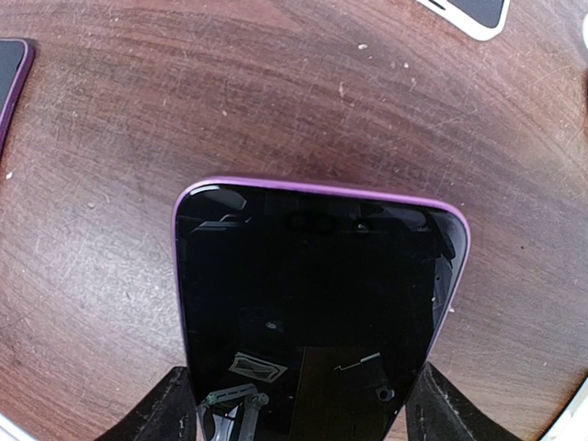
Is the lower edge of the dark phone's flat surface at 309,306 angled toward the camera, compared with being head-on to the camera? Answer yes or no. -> no
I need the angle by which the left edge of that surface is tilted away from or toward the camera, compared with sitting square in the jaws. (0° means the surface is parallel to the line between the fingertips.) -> toward by 1 degree
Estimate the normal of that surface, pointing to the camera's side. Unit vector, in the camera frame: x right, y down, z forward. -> x=-0.01, y=0.18, z=-0.98
